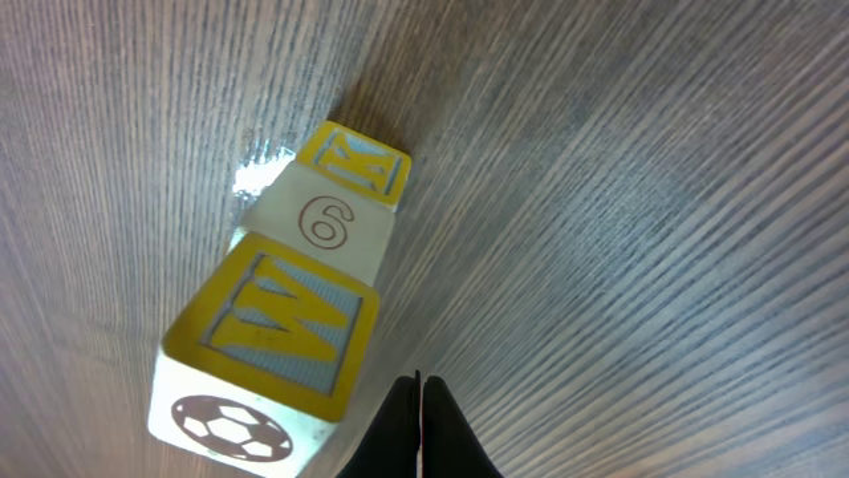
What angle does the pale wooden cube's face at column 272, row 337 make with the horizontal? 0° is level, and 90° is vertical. 78°
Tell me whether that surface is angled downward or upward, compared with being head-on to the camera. up
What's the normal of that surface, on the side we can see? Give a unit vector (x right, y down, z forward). x=0.37, y=-0.54, z=-0.76
